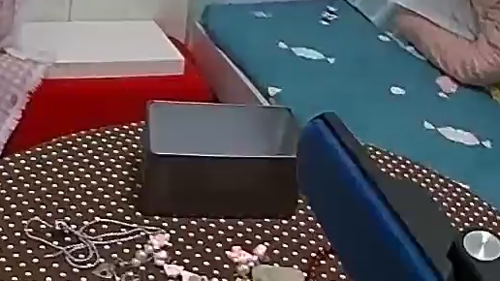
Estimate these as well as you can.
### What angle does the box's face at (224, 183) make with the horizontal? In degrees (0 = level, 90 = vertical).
89°.

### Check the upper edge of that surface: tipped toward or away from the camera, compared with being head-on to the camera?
Toward.

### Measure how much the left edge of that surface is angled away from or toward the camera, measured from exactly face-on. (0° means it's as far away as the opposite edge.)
Toward by 10°.

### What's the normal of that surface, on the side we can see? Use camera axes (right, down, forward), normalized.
(0.18, 0.53, -0.83)

